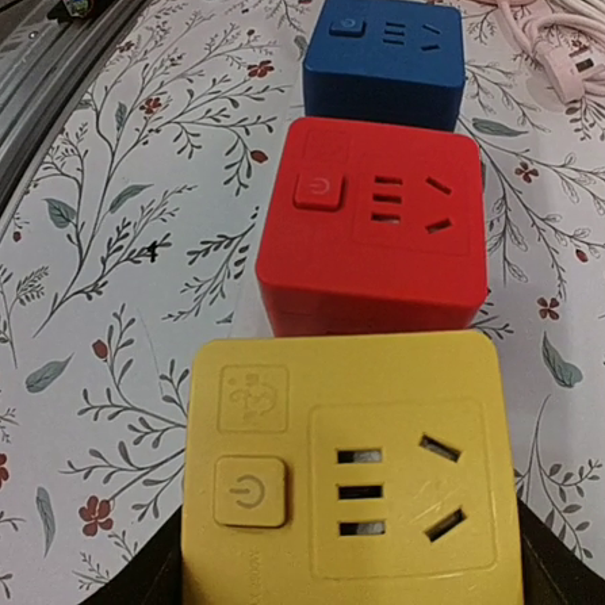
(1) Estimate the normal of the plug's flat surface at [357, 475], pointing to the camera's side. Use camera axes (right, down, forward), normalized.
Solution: x=-0.09, y=-0.44, z=-0.89
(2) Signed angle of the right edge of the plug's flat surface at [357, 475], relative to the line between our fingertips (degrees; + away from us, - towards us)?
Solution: 0
